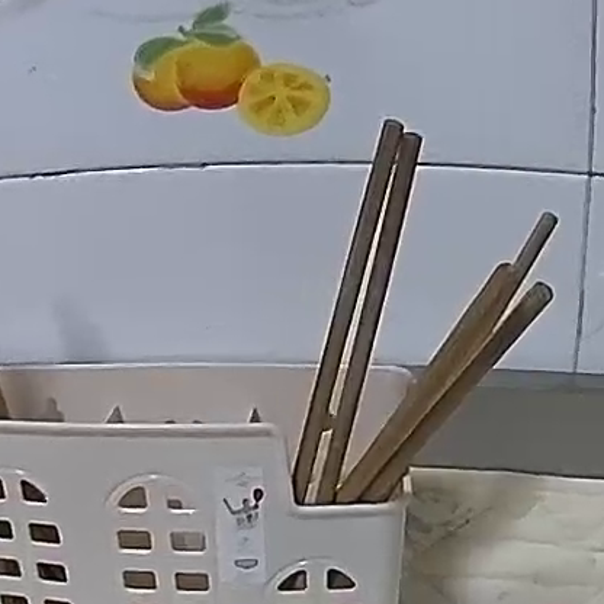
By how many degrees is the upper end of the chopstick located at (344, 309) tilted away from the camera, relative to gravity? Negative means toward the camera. 1
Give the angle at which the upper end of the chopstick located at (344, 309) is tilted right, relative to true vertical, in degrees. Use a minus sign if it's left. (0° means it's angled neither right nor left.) 14
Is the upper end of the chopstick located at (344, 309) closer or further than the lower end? Closer
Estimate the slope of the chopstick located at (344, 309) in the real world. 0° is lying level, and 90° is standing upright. 76°
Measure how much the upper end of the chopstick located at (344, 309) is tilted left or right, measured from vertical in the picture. Right by 15°
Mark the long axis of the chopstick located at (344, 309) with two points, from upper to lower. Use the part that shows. (394, 119) and (293, 500)
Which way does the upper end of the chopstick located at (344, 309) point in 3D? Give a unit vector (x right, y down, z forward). x=0.23, y=-0.94, z=-0.25
